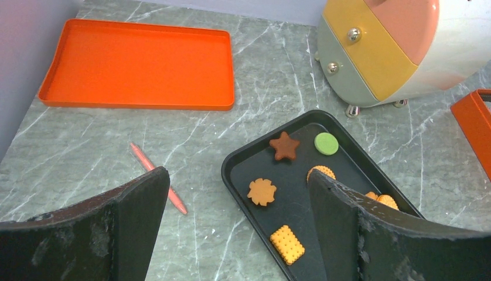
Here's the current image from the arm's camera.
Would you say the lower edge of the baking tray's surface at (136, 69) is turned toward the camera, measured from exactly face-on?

Yes

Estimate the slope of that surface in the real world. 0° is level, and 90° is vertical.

0 degrees

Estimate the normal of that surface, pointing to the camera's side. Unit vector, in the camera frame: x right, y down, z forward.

x=0.15, y=-0.47, z=-0.87

